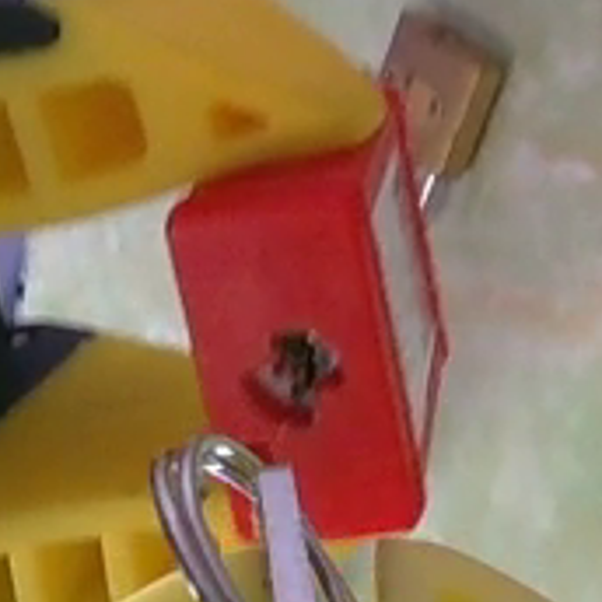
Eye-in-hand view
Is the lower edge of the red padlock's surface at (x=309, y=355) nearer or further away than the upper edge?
further away
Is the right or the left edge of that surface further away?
the left edge
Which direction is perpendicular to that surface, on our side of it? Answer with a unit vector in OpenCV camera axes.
[-0.19, 0.39, -0.90]
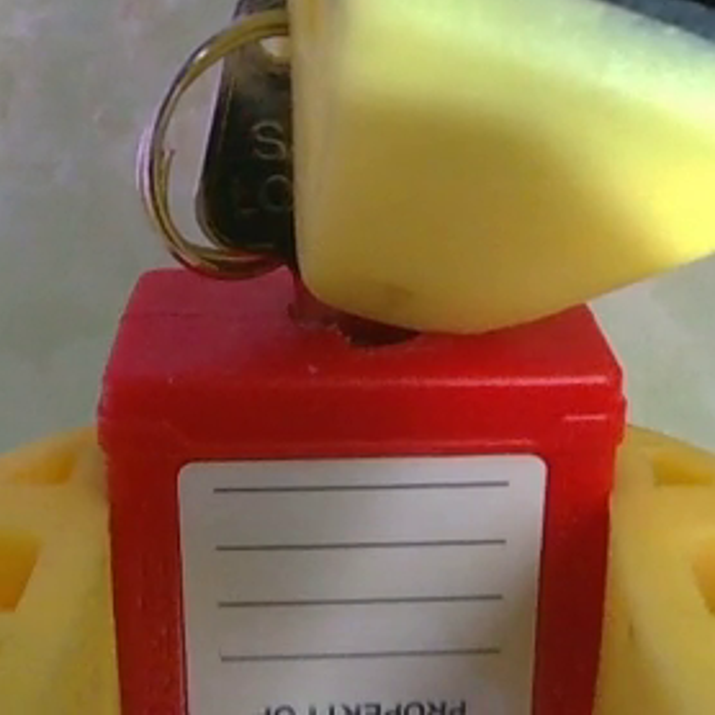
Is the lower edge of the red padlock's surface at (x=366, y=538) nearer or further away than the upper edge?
further away
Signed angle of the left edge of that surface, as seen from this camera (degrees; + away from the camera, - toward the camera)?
-4
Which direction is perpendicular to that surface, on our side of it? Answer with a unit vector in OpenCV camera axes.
[0.05, 0.46, -0.89]
